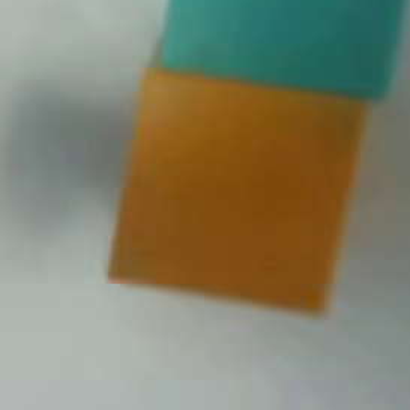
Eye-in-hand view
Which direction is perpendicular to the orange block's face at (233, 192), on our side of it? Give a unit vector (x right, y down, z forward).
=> (0.01, 0.29, -0.96)
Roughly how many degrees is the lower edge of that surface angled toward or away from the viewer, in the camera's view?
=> 16° away from the viewer
